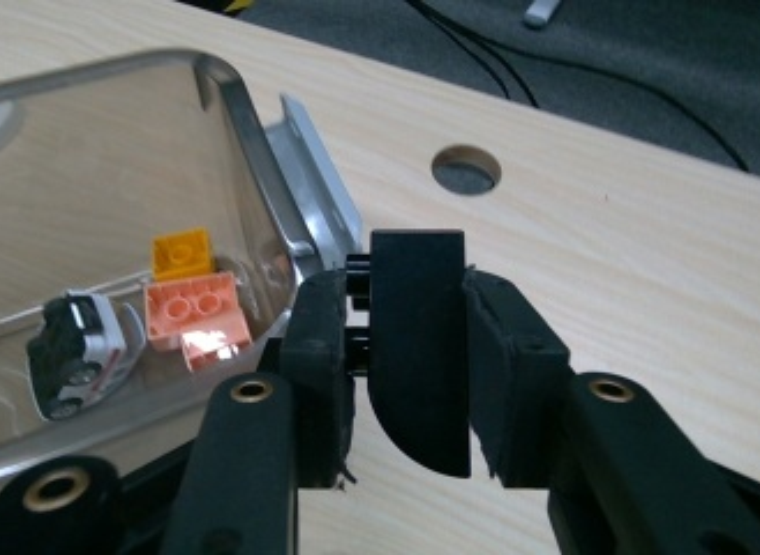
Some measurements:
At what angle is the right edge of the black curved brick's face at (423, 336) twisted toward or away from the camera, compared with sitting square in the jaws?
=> 0°.
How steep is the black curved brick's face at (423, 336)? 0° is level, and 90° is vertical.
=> 23°.
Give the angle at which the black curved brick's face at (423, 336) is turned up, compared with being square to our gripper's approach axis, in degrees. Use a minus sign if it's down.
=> 26
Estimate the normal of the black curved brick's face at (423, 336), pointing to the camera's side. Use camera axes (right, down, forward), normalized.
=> (0.04, -0.15, -0.99)
